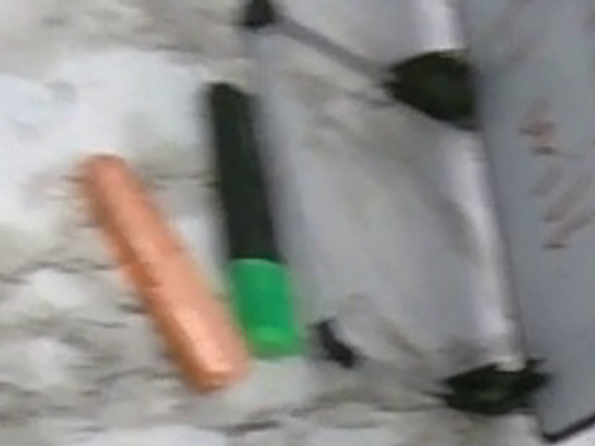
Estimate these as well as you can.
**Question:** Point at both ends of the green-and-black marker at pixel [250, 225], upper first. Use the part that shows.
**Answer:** [225, 83] and [274, 358]

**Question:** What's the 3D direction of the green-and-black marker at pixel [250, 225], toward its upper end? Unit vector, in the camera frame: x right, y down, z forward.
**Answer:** x=-0.13, y=-0.89, z=0.44

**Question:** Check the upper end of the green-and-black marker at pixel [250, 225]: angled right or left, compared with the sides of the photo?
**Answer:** left

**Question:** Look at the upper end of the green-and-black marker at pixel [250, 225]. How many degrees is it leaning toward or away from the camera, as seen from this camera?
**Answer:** 26° away from the camera

